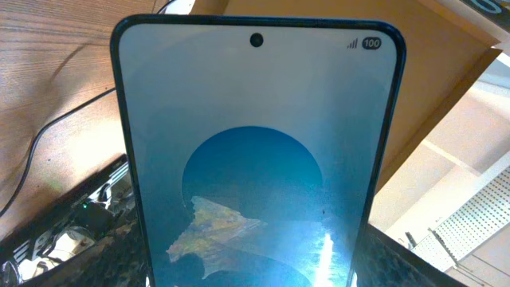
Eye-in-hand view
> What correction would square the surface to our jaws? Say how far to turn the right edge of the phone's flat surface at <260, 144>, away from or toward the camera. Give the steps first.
Normal (right, down, forward): [0.00, 0.33, -0.94]
Line between the fingertips: [1.00, 0.01, 0.00]
Result: 0°
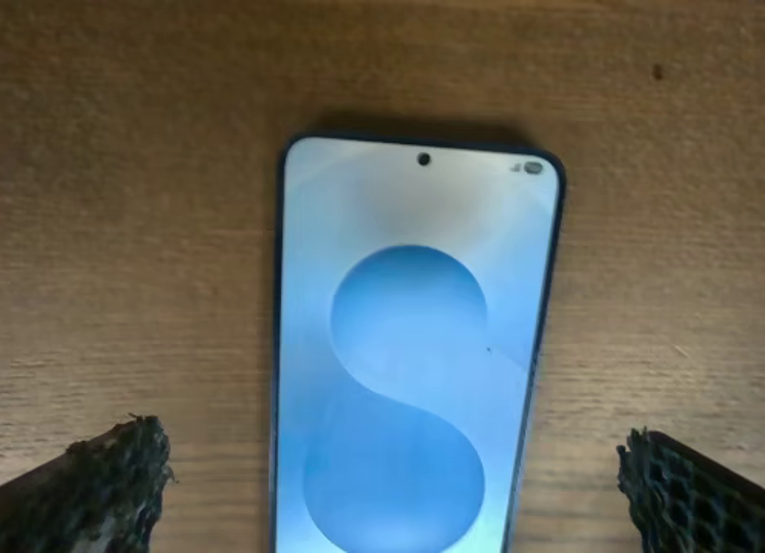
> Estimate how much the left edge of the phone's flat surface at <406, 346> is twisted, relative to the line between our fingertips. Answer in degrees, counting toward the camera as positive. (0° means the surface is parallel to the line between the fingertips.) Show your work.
Normal (right, down, forward): [-0.03, 0.23, -0.97]
Line between the fingertips: [1.00, 0.01, -0.04]
Result: 1
